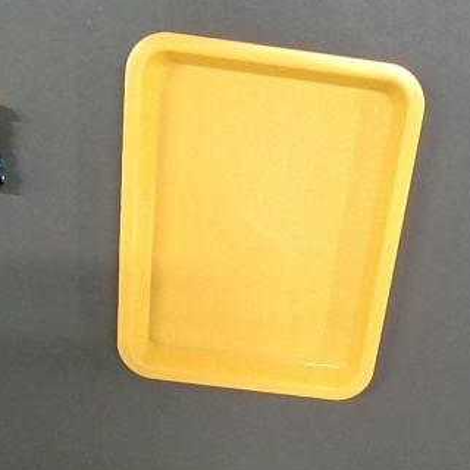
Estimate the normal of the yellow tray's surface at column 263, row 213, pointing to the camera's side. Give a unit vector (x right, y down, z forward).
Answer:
(-0.09, 0.23, -0.97)
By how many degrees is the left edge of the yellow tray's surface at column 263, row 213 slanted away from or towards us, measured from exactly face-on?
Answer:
Away by 2 degrees.
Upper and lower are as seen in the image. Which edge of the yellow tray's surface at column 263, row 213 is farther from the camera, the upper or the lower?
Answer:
Lower.
